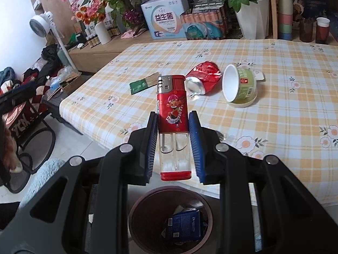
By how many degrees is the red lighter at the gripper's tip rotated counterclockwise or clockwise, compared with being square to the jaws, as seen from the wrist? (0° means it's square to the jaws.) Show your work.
Ends: upper 170,75; lower 177,180
Axis, lower to upper (right, down, forward): x=-0.06, y=-0.99, z=0.12
Fingers: x=0.02, y=-0.53, z=0.85
Result: 5° counterclockwise.
